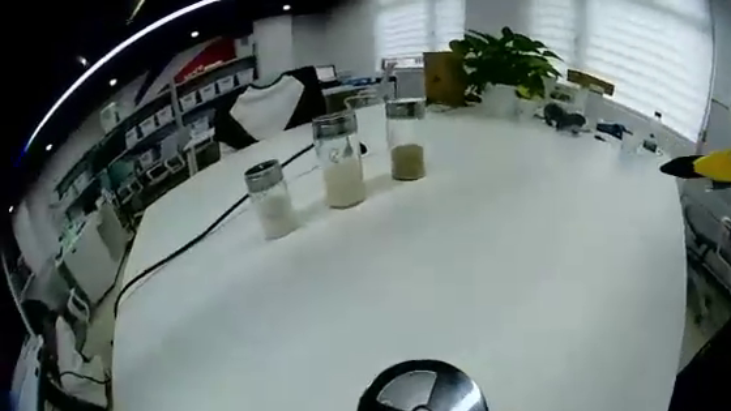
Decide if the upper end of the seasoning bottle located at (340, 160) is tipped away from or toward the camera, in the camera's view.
Toward.
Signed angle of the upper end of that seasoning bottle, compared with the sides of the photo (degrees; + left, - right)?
10
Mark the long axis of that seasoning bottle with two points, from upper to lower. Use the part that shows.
(333, 113) and (348, 206)
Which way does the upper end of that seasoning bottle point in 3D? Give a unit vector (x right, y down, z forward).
x=-0.15, y=-0.87, z=-0.48
